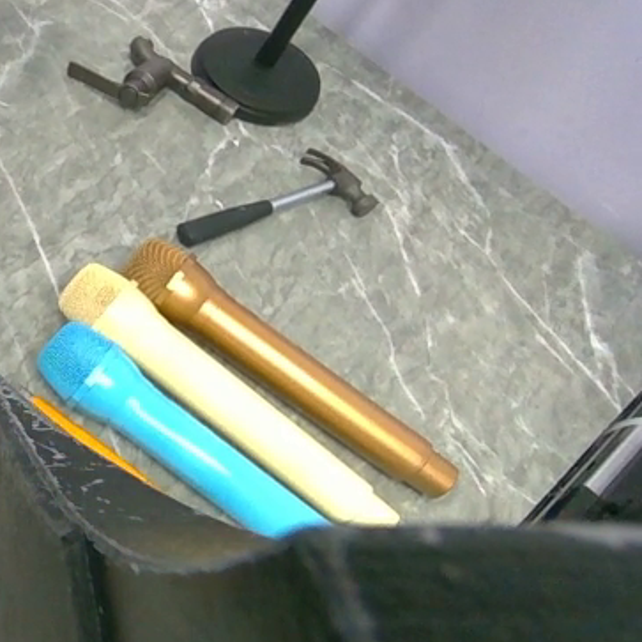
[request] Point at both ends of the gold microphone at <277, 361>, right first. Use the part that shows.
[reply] <448, 490> and <134, 253>
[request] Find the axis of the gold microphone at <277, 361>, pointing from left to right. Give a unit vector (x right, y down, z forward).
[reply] x=0.74, y=0.62, z=0.25
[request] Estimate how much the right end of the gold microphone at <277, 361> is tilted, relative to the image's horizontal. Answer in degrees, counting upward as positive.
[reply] -37
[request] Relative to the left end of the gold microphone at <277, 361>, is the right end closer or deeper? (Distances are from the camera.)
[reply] deeper
